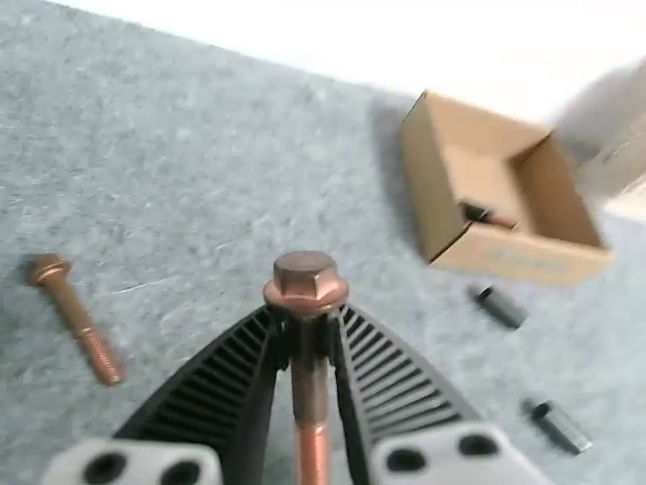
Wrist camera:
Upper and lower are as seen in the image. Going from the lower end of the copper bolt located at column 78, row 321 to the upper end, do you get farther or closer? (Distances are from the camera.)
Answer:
farther
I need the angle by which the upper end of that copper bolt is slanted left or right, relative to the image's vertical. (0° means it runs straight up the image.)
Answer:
31 degrees left
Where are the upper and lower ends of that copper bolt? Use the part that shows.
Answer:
column 39, row 256 and column 116, row 384
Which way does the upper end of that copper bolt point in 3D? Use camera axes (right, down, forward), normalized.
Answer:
x=-0.58, y=-0.80, z=0.16
